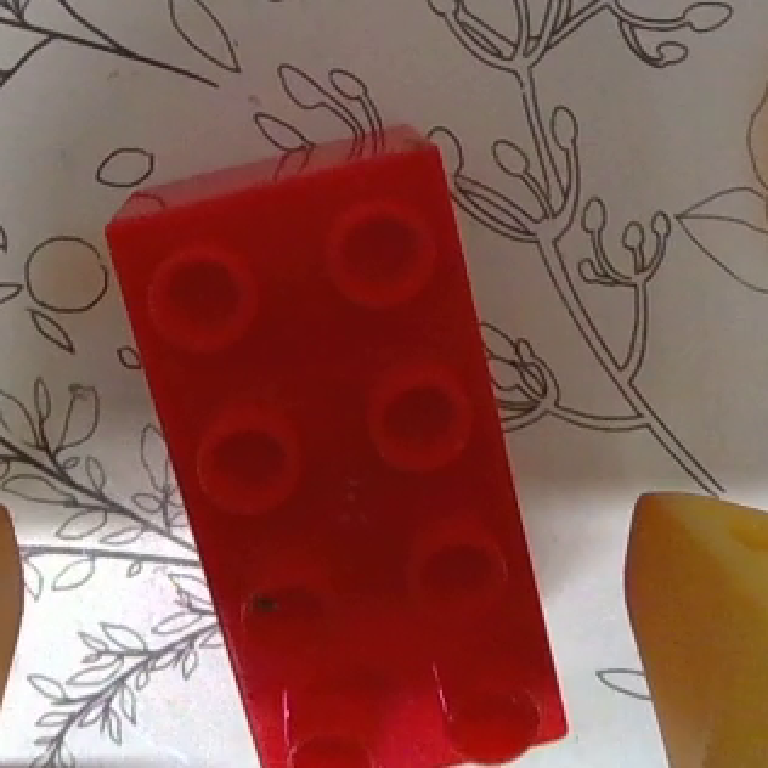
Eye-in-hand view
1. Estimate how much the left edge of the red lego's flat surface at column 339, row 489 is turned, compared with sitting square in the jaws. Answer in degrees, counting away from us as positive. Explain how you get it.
Normal (right, down, forward): (0.13, 0.35, -0.93)
Line between the fingertips: (1.00, -0.02, 0.07)
Result: -3
